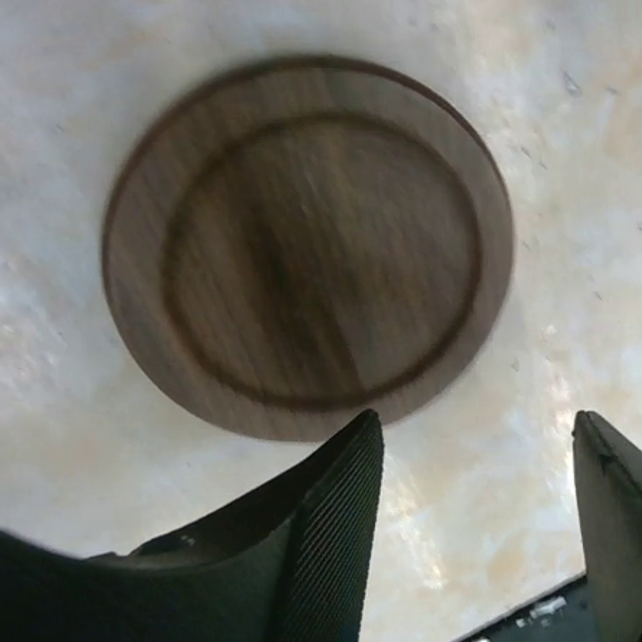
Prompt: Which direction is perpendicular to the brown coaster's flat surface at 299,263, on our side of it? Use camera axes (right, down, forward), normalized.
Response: (0.16, 0.42, -0.89)

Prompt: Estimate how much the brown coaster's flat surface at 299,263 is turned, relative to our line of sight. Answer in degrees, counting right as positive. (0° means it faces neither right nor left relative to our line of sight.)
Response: 8

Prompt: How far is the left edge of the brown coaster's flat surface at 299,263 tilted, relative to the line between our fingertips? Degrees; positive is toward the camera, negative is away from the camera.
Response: 22

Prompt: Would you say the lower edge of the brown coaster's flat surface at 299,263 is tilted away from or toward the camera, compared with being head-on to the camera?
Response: Away.

